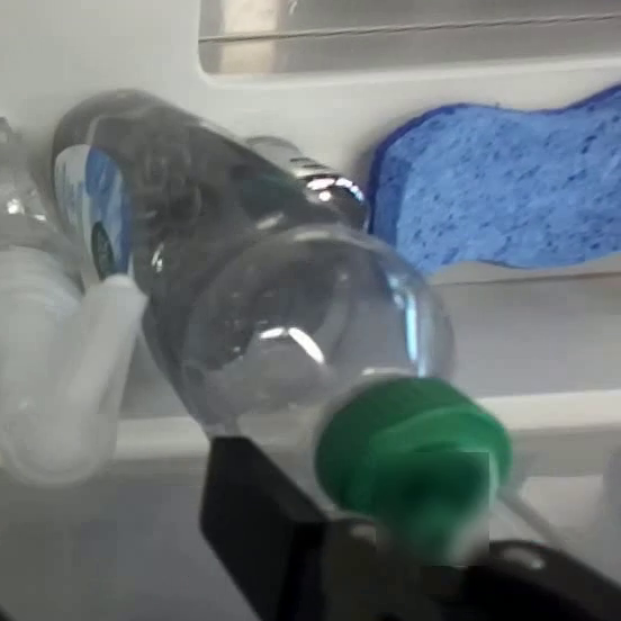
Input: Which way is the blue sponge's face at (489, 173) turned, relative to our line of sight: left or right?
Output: right
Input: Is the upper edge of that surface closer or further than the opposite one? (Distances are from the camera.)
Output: closer
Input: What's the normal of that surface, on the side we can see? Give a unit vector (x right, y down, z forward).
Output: x=0.50, y=0.39, z=-0.77
